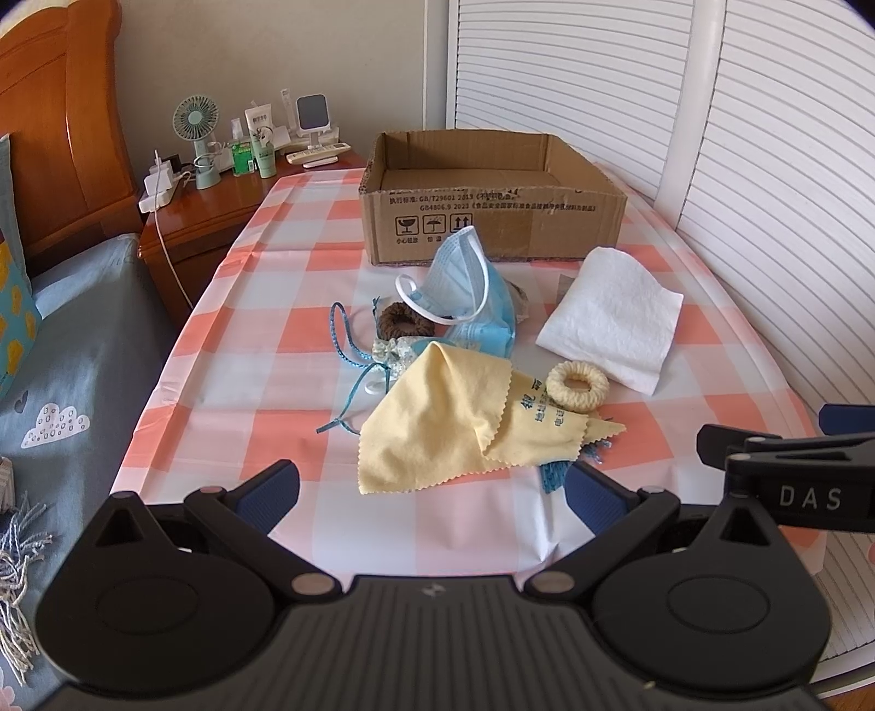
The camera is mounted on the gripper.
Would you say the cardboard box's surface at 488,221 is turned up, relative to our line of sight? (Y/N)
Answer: N
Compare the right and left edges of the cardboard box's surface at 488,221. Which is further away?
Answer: The right edge
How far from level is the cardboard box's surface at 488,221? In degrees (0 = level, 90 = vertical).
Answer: 90°
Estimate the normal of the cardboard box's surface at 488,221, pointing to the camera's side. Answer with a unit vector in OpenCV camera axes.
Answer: [0.09, 0.71, -0.70]
